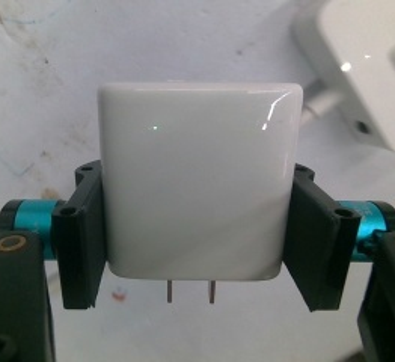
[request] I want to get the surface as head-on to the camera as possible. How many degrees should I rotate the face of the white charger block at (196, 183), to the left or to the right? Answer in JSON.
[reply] {"turn": "left", "degrees": 4}
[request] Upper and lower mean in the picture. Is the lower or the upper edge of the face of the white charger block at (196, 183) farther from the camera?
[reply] the lower edge
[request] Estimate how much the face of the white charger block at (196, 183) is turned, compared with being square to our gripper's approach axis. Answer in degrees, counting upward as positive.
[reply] 0
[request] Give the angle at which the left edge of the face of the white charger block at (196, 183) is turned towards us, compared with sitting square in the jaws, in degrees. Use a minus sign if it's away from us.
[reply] -2
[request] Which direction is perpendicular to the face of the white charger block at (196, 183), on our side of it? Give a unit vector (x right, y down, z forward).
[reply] x=0.07, y=0.30, z=-0.95
